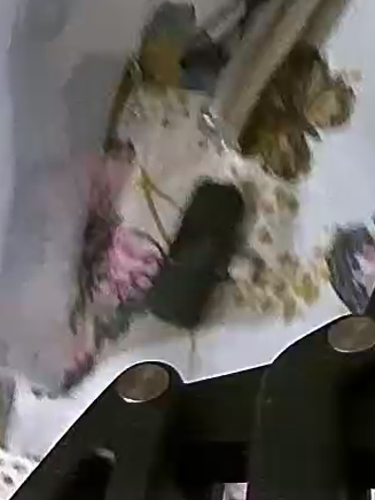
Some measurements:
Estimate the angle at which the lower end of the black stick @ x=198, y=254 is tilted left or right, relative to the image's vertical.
24 degrees left
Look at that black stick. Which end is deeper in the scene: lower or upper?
Upper
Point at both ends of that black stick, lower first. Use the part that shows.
x=167, y=326 and x=231, y=182
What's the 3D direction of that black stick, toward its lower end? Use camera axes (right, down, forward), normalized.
[-0.44, 0.88, -0.18]
